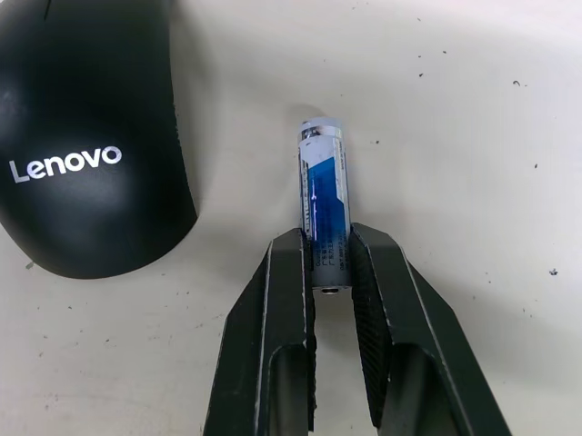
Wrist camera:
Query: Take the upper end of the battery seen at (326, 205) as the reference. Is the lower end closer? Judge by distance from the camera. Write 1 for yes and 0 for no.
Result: 1
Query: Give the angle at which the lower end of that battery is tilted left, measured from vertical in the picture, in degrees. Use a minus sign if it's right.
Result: -3
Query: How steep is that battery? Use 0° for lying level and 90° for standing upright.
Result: 1°
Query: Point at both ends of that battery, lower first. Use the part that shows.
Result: (331, 292) and (320, 117)
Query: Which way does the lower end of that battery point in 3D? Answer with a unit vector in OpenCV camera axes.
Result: (0.03, 0.97, -0.23)
